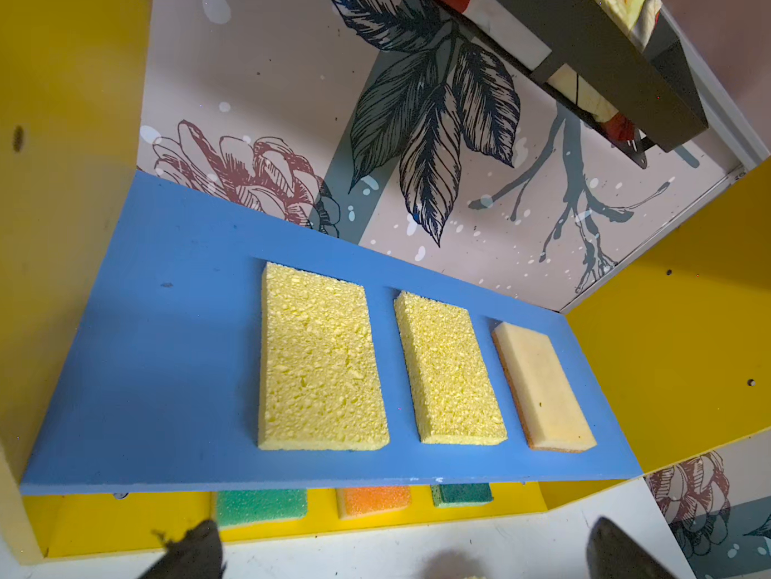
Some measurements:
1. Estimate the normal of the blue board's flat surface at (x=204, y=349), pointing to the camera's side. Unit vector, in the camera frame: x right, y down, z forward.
(0.49, -0.62, -0.61)
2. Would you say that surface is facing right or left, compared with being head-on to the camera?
Right
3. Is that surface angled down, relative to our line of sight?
No
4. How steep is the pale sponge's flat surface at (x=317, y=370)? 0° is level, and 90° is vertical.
0°
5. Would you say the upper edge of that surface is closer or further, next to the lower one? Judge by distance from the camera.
Further
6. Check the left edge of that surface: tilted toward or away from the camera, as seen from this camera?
Toward
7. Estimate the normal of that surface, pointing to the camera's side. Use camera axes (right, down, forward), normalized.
(0.49, -0.62, -0.61)
